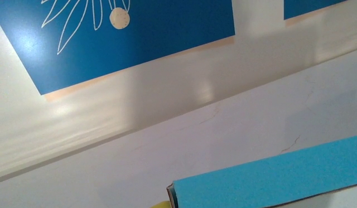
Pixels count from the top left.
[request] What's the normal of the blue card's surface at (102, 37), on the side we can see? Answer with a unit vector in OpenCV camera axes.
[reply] (0.28, 0.29, -0.91)
